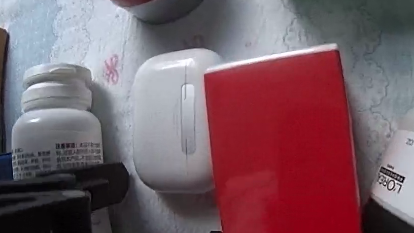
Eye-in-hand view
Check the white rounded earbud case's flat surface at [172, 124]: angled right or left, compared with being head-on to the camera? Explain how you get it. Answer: Normal (right, down, forward): x=-0.40, y=-0.10, z=-0.91
Result: Left
